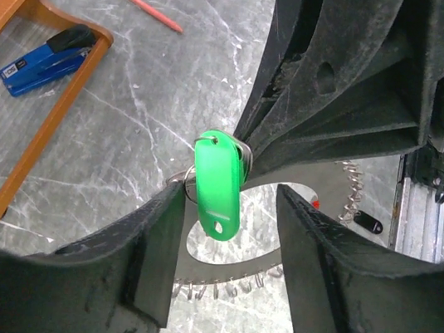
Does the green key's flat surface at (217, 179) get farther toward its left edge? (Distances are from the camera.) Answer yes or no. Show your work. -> Normal (right, down, forward): x=-0.54, y=0.24, z=-0.81
Result: yes
